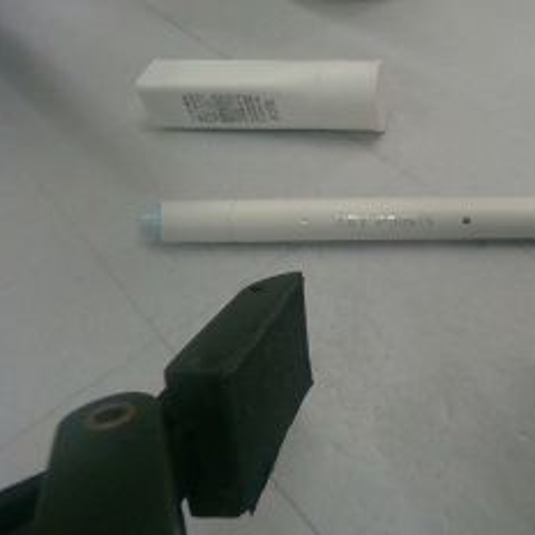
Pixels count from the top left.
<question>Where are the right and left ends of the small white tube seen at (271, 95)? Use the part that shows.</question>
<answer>(388, 96) and (138, 95)</answer>
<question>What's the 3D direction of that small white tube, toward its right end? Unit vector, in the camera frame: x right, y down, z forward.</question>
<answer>(0.92, 0.04, -0.39)</answer>
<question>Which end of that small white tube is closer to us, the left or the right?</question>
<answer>right</answer>
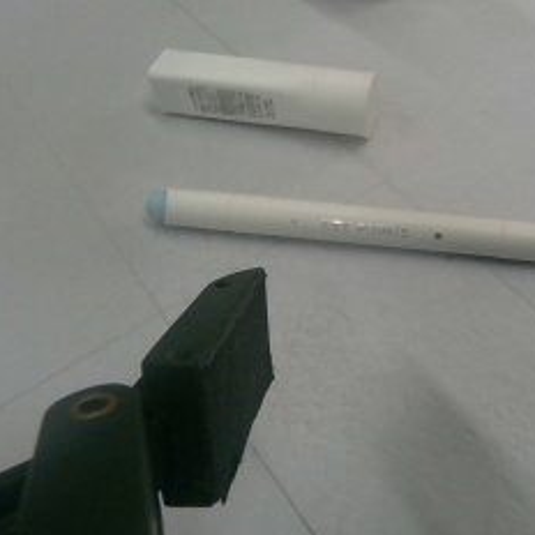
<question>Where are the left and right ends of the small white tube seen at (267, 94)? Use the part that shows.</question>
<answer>(148, 80) and (376, 106)</answer>
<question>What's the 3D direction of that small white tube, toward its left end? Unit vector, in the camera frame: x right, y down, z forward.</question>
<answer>(-0.94, -0.15, 0.32)</answer>
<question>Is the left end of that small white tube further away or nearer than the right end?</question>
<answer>further away</answer>
